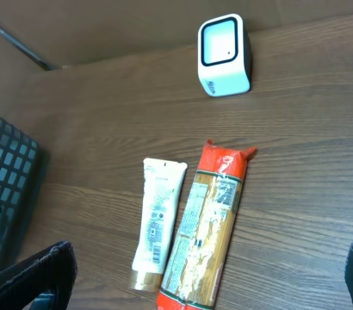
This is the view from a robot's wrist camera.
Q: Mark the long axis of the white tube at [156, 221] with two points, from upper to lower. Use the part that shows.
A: [165, 160] and [146, 290]
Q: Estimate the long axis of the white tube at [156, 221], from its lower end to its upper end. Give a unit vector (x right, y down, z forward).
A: (0.12, -0.91, 0.40)
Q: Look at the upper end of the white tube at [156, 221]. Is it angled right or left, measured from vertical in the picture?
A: Right
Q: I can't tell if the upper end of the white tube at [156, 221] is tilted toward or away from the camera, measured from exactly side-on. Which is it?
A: Away from the camera
